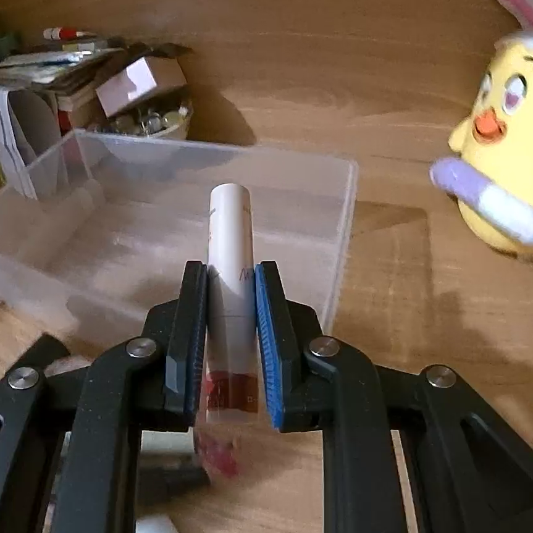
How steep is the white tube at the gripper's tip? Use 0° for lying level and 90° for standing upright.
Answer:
13°
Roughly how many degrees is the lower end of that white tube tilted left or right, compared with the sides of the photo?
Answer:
0°
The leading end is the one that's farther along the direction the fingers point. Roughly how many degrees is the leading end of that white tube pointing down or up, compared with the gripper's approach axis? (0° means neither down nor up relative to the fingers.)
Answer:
33° up
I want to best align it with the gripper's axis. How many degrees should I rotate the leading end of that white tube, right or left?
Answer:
0°
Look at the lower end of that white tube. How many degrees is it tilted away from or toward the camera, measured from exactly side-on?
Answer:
26° toward
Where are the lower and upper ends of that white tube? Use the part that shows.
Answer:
(x=231, y=422) and (x=231, y=183)
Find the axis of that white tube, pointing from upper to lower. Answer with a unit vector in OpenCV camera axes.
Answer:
[0.06, 0.87, -0.48]
